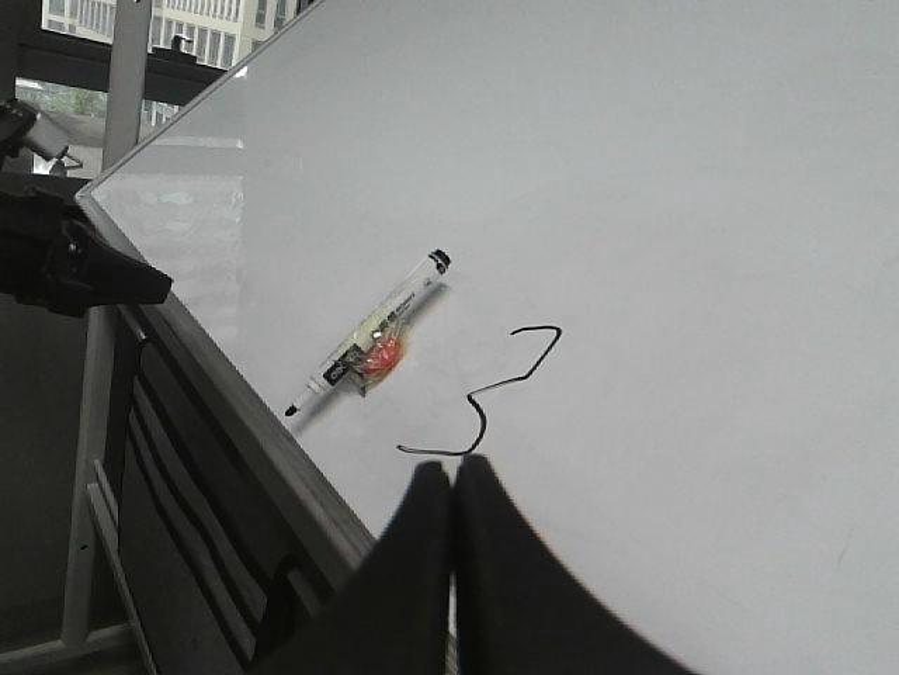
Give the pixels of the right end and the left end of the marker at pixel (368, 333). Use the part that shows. (446, 254) and (286, 414)
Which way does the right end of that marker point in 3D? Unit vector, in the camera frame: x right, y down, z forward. x=0.68, y=-0.71, z=0.18
